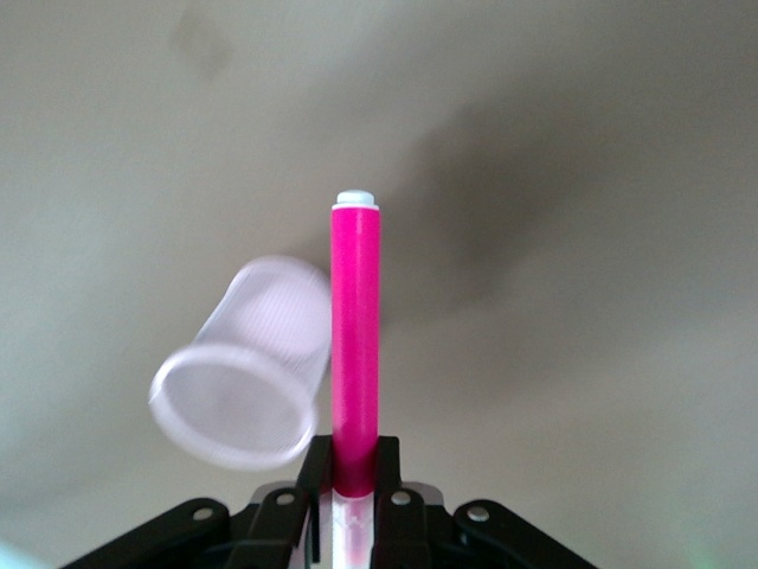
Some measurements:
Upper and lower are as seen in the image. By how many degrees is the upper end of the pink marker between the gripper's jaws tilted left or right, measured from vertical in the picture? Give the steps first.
Ends: upper [356, 190]; lower [354, 497]
Result: 0°.
